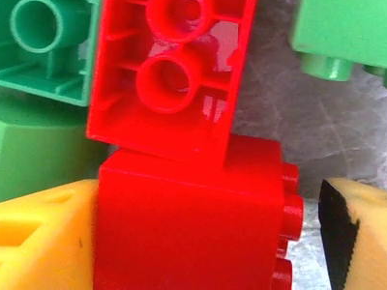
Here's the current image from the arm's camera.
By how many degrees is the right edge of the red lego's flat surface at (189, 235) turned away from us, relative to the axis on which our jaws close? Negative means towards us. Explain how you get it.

Normal (right, down, forward): (-0.19, 0.38, -0.91)
Line between the fingertips: (1.00, -0.01, -0.05)
Result: -9

